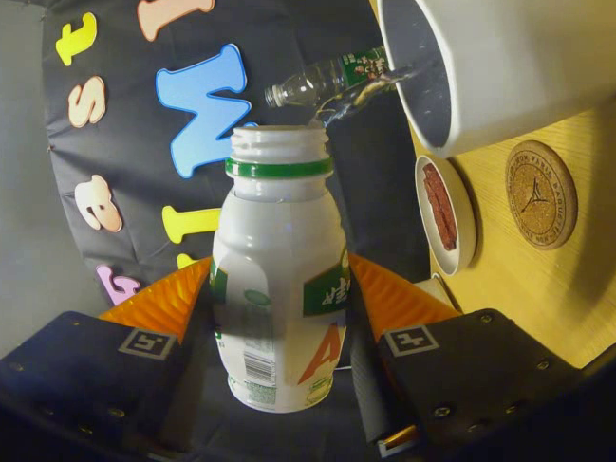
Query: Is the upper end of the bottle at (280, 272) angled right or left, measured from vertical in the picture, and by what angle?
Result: 0°
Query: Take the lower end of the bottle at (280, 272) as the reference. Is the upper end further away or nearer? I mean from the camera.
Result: nearer
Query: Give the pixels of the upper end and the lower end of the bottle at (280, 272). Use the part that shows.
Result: (280, 125) and (282, 412)
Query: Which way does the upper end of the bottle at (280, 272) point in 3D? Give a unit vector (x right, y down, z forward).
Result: x=0.00, y=-0.97, z=-0.25
